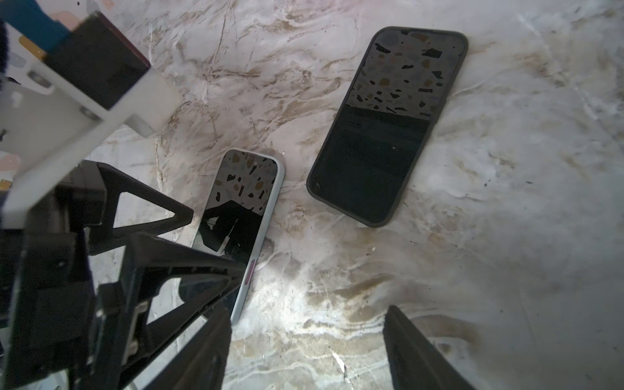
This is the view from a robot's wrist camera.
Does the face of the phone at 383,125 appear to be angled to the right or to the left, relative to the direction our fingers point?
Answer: Left.
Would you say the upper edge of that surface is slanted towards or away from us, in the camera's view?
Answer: Away.
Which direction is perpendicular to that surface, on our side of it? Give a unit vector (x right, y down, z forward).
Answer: x=-0.37, y=-0.20, z=-0.91
